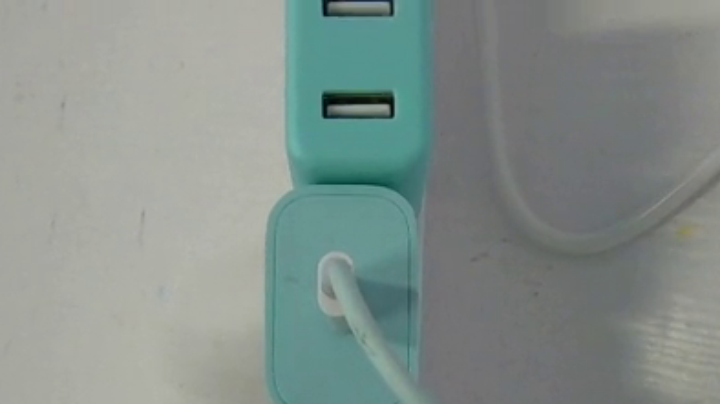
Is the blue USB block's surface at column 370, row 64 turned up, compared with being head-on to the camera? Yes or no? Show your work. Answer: Normal (right, down, forward): (-0.03, -0.28, -0.96)
Result: yes
